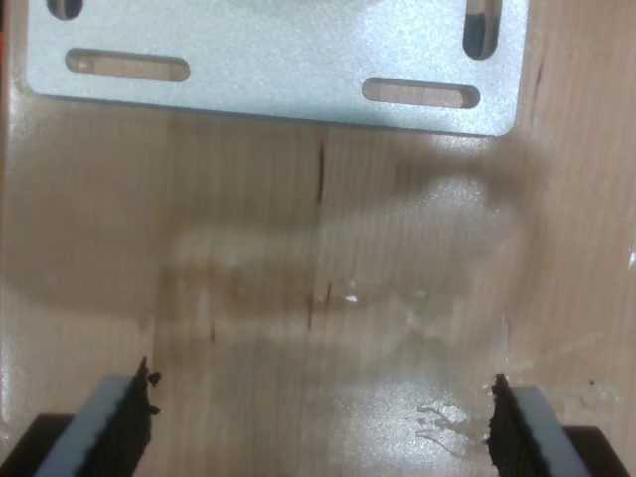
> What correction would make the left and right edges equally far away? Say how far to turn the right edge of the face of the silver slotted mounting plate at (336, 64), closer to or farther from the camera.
turn it 4° closer to the camera
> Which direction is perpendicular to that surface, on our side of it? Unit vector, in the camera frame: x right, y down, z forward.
x=0.03, y=0.20, z=-0.98
